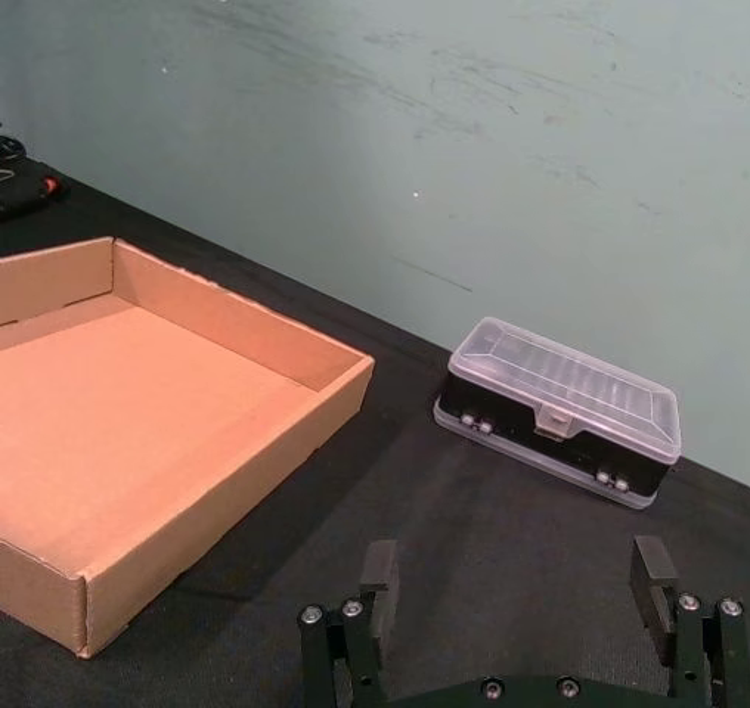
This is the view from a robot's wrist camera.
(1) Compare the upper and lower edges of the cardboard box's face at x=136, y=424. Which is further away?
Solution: upper
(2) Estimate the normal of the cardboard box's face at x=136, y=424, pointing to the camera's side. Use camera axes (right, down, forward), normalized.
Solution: x=0.24, y=-0.84, z=-0.49
